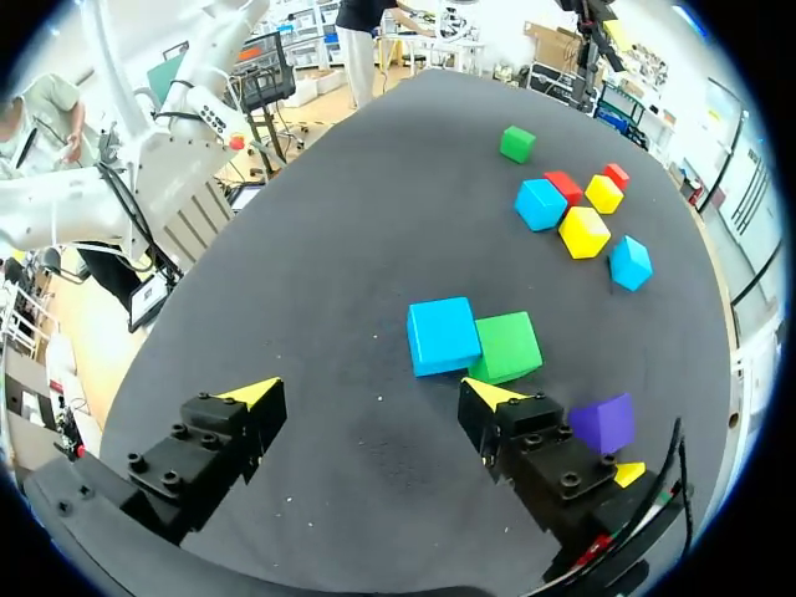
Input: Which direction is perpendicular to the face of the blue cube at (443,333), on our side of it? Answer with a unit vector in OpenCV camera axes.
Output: (0.01, -0.43, -0.90)
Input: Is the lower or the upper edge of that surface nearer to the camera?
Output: lower
